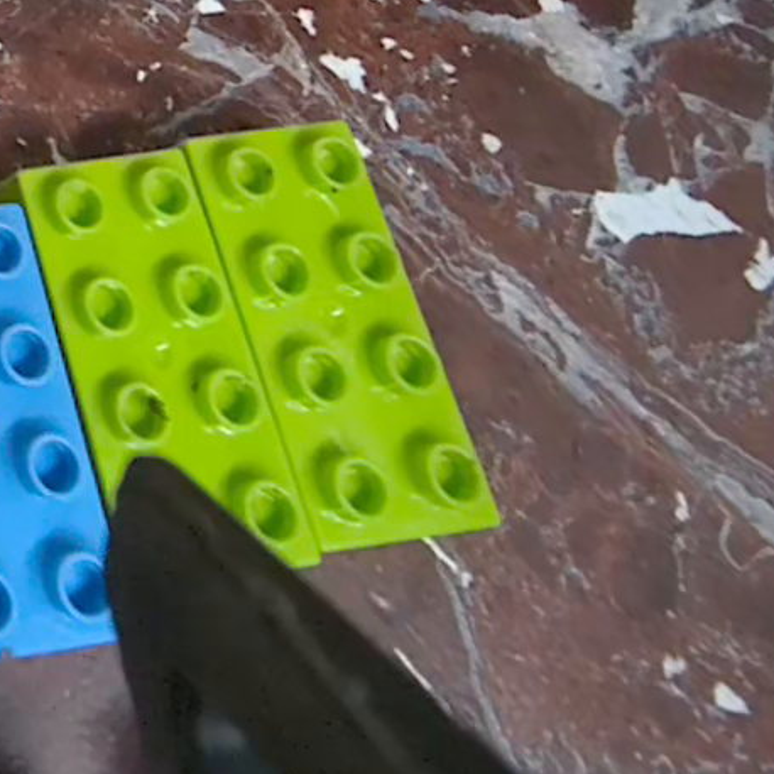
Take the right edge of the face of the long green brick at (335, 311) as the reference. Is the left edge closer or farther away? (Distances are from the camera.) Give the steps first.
Normal (right, down, forward): [0.53, -0.13, -0.84]
Result: closer
